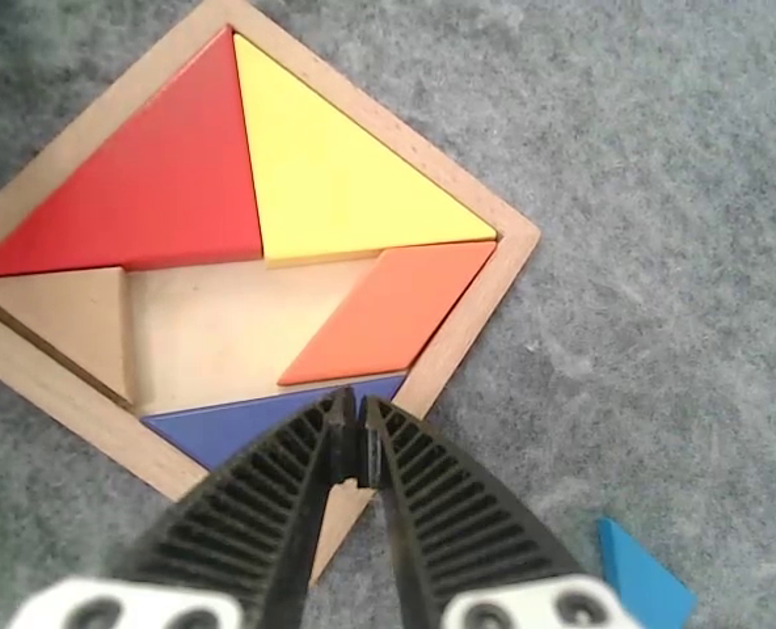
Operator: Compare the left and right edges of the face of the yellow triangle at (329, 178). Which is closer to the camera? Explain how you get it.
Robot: Normal (right, down, forward): x=0.22, y=-0.21, z=-0.95
Result: Left
